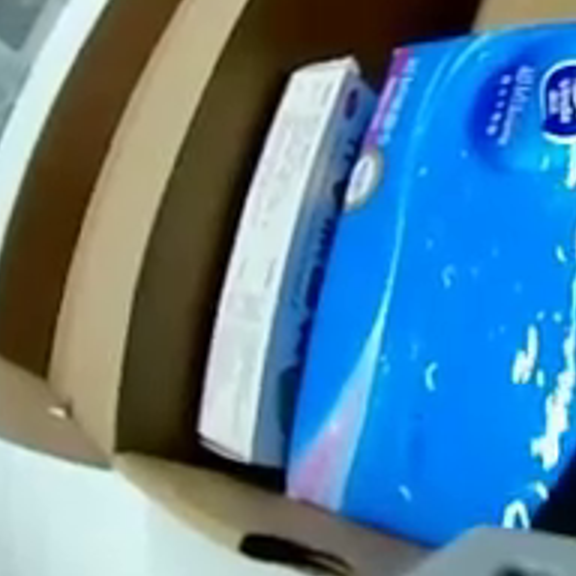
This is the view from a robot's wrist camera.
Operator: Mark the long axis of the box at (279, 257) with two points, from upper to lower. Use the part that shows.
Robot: (338, 55) and (252, 465)
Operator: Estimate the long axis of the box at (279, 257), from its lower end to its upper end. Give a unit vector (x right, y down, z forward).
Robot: x=0.24, y=-0.96, z=0.16
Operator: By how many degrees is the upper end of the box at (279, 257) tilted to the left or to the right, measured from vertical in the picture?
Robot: to the right by 12°
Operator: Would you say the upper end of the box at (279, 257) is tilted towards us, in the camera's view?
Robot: no
